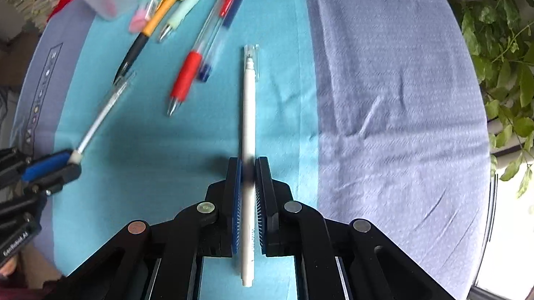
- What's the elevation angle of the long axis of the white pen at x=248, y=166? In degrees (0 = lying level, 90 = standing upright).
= 2°
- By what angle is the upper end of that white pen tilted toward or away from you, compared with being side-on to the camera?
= Away by 7°
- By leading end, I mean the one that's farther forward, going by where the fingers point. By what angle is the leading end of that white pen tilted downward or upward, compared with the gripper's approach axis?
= Up by 54°
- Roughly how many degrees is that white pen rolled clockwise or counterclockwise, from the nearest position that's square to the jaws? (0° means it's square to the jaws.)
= CW by 1°
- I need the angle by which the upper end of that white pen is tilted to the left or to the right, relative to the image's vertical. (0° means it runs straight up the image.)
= Right by 1°
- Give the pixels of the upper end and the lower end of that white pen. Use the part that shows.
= x=249, y=44 and x=247, y=286
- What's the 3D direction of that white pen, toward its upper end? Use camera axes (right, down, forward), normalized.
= [-0.01, -0.99, 0.17]
